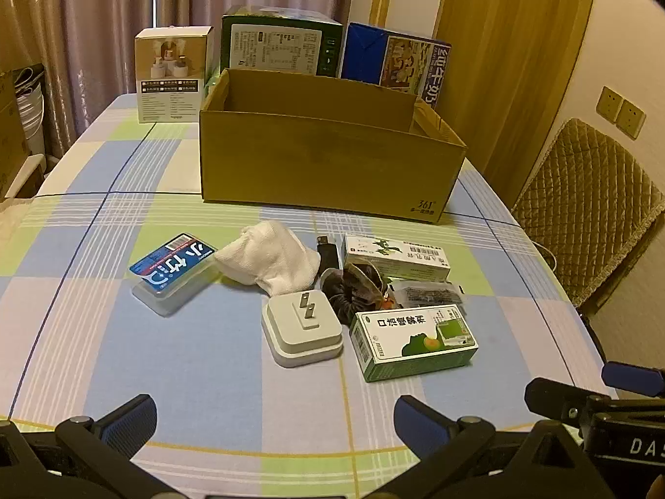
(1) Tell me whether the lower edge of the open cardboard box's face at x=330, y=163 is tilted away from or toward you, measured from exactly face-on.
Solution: away
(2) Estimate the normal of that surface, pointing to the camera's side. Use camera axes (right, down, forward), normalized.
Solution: (0.10, 0.68, -0.72)
